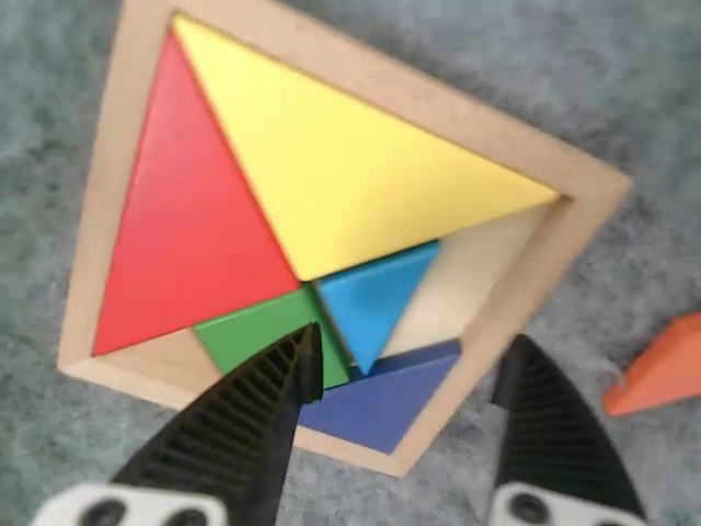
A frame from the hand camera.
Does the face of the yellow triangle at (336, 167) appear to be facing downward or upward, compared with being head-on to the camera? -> down
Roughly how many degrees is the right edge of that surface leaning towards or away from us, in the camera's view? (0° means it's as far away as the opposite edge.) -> 3° towards
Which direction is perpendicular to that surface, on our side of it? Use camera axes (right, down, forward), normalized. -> (-0.03, 0.50, -0.87)
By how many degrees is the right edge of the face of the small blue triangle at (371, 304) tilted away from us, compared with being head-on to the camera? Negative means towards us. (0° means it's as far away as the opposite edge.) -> 3
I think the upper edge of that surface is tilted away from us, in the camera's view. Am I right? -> no
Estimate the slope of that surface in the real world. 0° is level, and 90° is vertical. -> 3°
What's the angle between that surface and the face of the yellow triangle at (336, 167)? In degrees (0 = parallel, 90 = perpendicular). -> 3°
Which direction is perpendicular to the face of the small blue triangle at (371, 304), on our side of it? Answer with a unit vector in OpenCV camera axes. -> (0.01, 0.52, -0.86)
